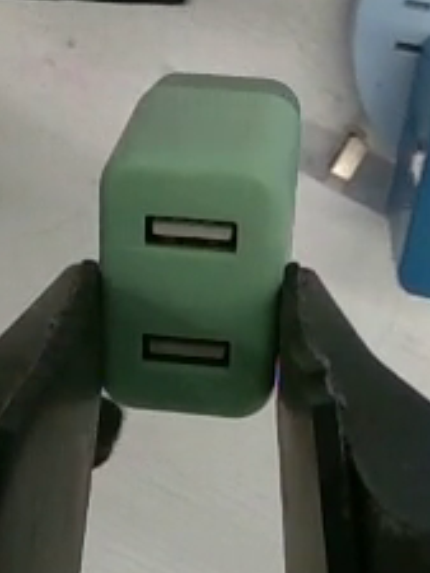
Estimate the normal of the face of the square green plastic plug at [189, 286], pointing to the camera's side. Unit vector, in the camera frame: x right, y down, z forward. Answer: (-0.10, 0.43, -0.90)
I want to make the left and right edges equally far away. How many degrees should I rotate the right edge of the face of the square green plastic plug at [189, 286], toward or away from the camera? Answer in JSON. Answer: {"turn": "away", "degrees": 8}
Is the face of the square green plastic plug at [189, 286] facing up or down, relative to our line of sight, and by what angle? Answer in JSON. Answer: {"direction": "down", "degrees": 26}
